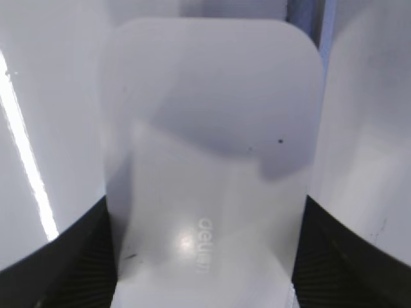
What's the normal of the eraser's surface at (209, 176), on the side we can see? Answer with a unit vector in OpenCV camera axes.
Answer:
(0.02, 0.36, -0.93)
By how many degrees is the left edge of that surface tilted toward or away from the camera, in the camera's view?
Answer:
Toward by 2°
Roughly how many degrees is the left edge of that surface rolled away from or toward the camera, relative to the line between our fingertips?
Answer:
0°
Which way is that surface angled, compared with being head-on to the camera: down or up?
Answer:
Down
